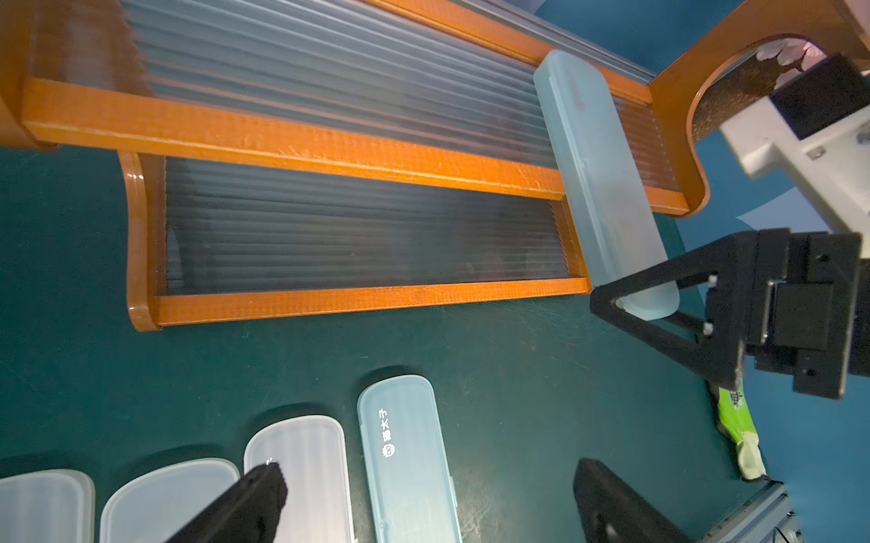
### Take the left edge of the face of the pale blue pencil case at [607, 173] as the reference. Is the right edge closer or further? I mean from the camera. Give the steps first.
Normal (right, down, forward): [0.39, -0.32, -0.86]
Result: Further

